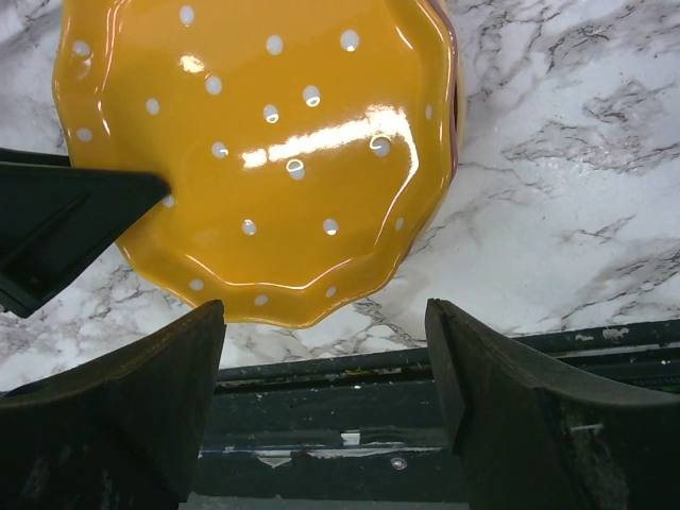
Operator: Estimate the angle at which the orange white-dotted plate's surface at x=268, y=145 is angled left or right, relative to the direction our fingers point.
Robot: 20° left
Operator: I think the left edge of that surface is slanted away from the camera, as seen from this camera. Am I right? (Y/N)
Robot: Y
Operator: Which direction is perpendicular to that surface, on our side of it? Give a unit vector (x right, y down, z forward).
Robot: [-0.31, 0.32, -0.90]
